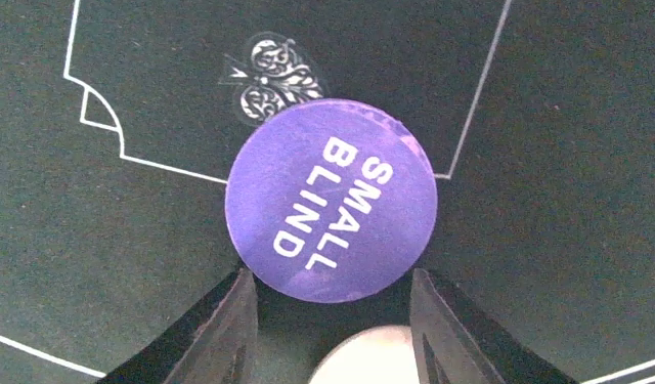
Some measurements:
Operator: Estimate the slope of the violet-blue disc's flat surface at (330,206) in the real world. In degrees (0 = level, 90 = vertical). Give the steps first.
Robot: Normal (right, down, forward): x=0.04, y=0.31, z=-0.95
Up: x=0.06, y=0.30, z=-0.95
Result: 1 degree
